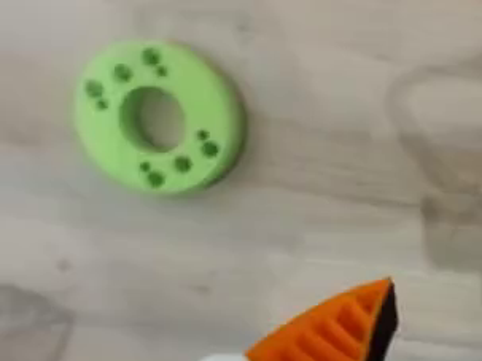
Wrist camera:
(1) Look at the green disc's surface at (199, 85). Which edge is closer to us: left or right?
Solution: Right.
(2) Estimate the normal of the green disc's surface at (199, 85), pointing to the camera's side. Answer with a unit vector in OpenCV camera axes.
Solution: x=-0.35, y=0.12, z=-0.93
